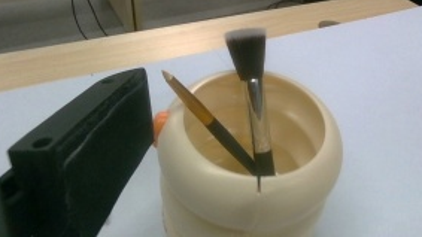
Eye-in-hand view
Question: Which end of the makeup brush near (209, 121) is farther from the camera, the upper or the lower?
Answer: the lower end

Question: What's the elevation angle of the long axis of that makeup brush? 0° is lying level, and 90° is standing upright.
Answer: 47°

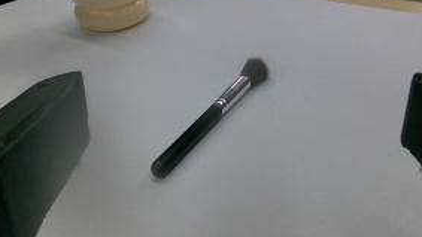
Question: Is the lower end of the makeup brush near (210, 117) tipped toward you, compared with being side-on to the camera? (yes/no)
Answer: yes

